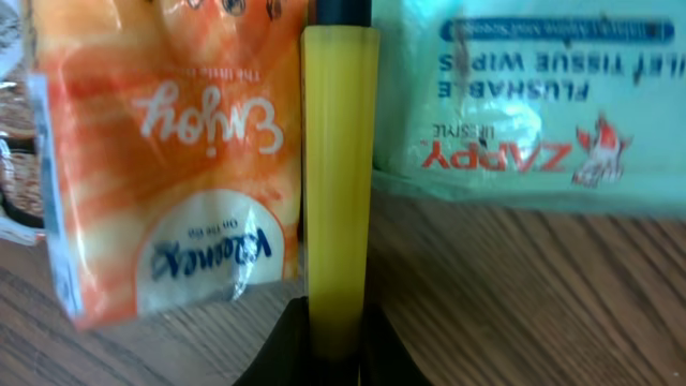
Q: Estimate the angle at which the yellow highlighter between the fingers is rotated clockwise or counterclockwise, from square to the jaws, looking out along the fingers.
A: 0°.
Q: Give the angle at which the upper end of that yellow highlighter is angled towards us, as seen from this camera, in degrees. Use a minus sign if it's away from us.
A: 17
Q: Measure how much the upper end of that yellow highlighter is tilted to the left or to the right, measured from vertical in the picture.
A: 1° right.
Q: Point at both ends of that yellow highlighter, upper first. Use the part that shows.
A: (x=341, y=0) and (x=336, y=361)
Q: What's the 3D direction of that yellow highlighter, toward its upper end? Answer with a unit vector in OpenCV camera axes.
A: (0.02, -0.96, -0.26)
